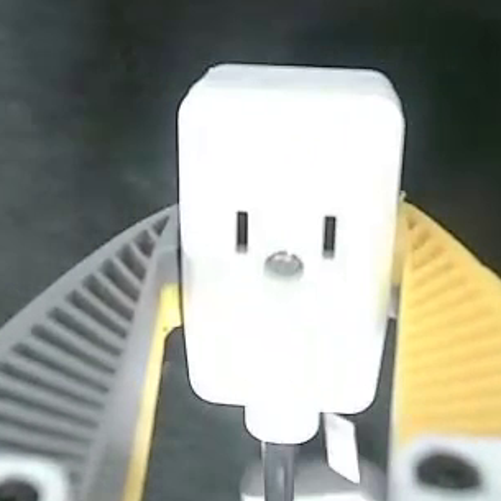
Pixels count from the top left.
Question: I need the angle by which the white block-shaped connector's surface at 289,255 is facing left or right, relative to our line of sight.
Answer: 1 degree left

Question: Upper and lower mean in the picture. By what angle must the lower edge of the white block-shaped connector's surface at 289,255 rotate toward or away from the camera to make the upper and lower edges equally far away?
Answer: Turn it 23 degrees toward the camera

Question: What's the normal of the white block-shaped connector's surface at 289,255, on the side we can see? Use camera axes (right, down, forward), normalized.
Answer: x=-0.07, y=0.39, z=-0.92

